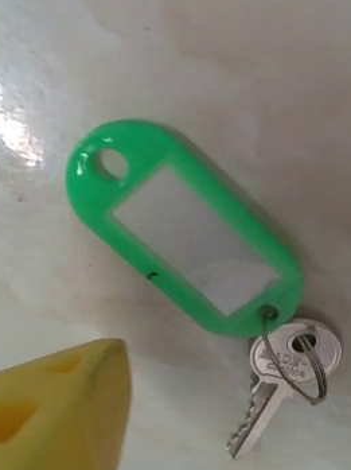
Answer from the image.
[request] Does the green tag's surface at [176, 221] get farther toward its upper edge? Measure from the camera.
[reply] no
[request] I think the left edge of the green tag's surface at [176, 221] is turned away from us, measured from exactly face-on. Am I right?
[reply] yes
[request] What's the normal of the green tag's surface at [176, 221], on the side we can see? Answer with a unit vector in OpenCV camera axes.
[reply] [-0.13, 0.55, -0.83]
